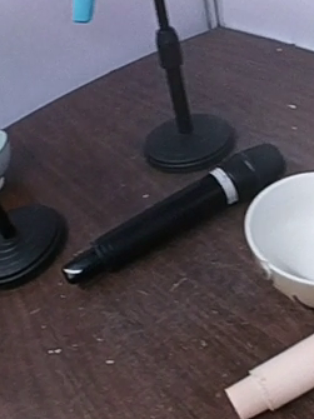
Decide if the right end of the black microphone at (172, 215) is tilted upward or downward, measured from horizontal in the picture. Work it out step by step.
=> Ends: right (281, 155); left (65, 278)
Result: up
